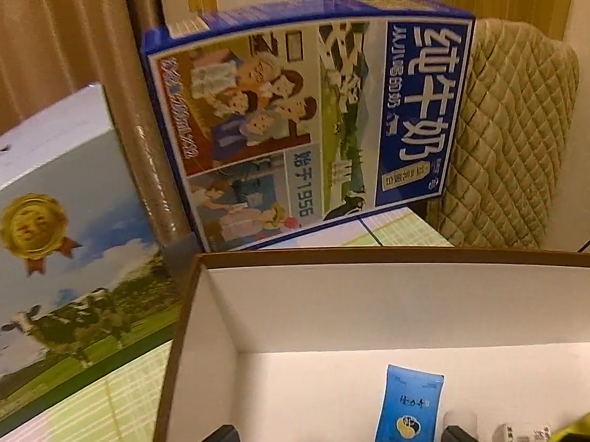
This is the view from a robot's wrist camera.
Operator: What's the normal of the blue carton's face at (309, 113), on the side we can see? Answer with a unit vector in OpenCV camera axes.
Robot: x=0.33, y=0.59, z=-0.74
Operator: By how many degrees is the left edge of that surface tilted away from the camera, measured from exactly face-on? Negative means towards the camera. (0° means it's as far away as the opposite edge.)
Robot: -22
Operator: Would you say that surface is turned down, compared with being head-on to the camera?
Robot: Yes
